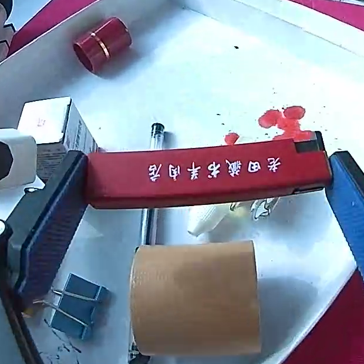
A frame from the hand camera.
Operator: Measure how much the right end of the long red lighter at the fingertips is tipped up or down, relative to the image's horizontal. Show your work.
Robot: Ends: right (x=329, y=163); left (x=83, y=181)
Result: 4 degrees up.
